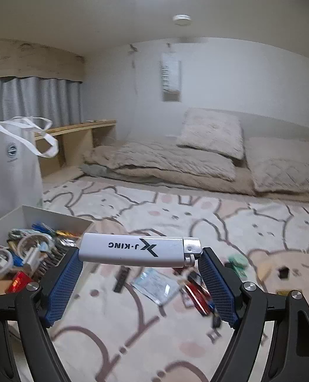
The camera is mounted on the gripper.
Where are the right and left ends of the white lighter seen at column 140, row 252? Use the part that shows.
column 202, row 253 and column 78, row 246
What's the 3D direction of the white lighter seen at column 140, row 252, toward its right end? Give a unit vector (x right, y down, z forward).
[1.00, 0.02, -0.04]
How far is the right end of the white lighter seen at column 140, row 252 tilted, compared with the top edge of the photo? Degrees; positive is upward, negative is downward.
-3
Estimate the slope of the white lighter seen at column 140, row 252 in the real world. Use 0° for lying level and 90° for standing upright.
1°
